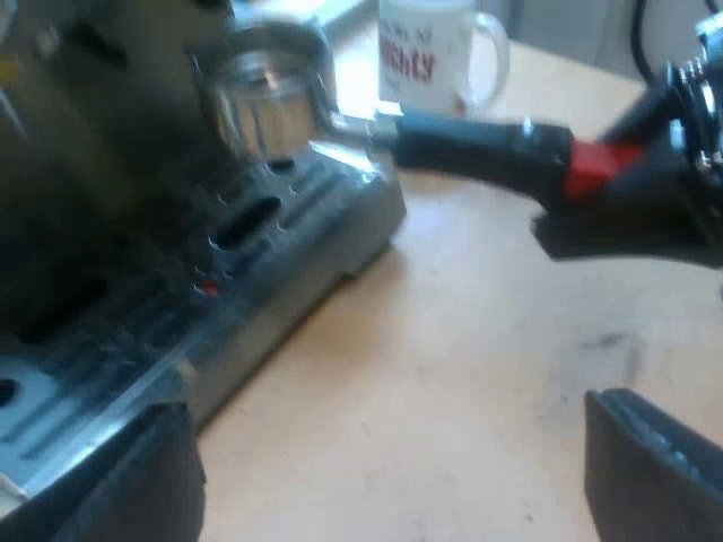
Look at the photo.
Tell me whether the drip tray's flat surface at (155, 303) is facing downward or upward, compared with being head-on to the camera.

Up.

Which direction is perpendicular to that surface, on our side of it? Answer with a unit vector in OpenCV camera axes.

x=-0.01, y=-0.68, z=-0.73

